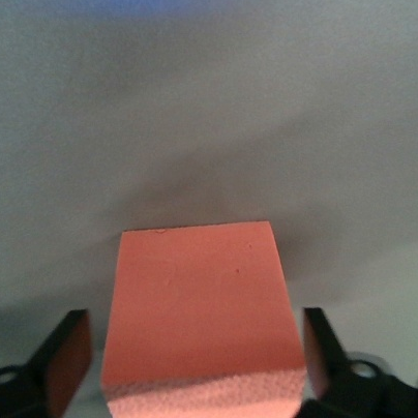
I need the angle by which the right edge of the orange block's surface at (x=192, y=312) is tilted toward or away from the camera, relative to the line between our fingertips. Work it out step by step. Normal (right, down, forward): (-0.02, -0.79, -0.62)
Line between the fingertips: (1.00, -0.01, -0.03)
Result: 1 degree away from the camera
